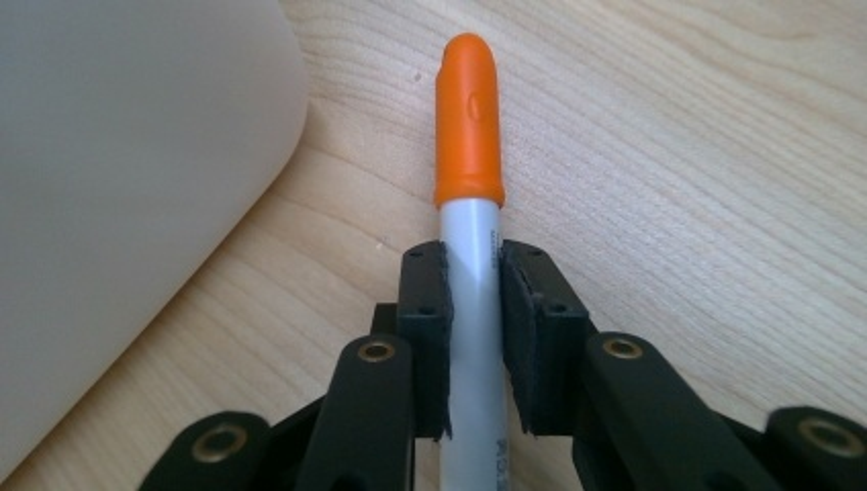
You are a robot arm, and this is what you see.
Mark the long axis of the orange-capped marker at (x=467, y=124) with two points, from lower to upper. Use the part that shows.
(x=467, y=206) and (x=466, y=33)
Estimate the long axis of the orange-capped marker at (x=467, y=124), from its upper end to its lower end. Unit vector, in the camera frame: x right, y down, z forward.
(-0.01, 0.97, -0.23)
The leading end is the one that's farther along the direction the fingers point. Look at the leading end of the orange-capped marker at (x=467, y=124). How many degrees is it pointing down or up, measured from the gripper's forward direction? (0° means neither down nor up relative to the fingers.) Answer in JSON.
{"direction": "up", "degrees": 59}
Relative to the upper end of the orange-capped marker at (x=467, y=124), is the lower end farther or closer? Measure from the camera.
Closer
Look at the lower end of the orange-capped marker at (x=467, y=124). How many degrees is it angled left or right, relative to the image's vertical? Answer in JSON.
{"direction": "none", "degrees": 0}
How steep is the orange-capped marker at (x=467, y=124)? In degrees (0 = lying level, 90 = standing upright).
0°
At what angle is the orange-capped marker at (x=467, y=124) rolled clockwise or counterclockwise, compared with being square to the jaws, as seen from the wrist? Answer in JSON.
{"direction": "clockwise", "degrees": 1}
